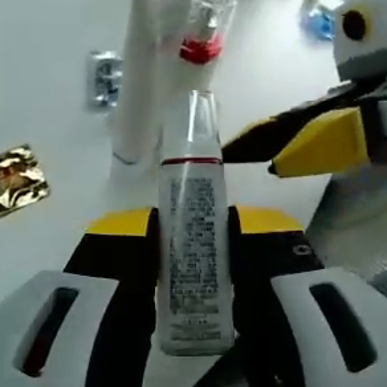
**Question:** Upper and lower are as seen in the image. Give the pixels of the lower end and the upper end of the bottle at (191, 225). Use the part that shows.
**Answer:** (194, 355) and (188, 90)

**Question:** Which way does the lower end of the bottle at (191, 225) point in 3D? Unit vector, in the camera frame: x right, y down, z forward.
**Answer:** [0.03, 0.94, -0.33]

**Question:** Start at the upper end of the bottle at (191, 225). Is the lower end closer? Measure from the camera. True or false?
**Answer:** true

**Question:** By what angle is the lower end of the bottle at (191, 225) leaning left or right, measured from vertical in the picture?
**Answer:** 1 deg right

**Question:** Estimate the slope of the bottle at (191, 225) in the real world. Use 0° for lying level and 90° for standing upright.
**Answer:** 11 deg

